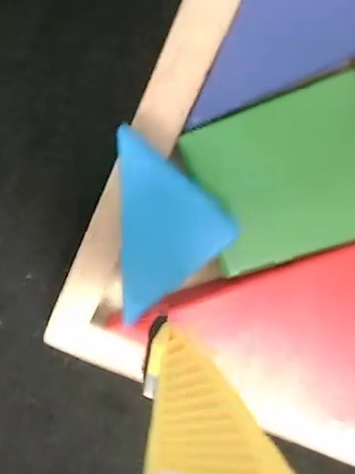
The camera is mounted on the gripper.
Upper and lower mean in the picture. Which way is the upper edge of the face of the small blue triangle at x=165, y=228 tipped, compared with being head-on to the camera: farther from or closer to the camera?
closer to the camera
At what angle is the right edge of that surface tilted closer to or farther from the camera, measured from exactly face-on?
3 degrees closer to the camera
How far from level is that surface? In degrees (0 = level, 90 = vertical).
6 degrees
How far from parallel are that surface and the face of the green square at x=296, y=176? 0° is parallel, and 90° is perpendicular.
5 degrees
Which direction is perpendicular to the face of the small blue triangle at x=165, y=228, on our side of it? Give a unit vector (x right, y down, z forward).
(-0.03, 0.29, -0.96)
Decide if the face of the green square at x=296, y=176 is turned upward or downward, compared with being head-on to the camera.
downward
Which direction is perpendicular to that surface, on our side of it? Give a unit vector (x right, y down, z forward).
(0.05, 0.27, -0.96)
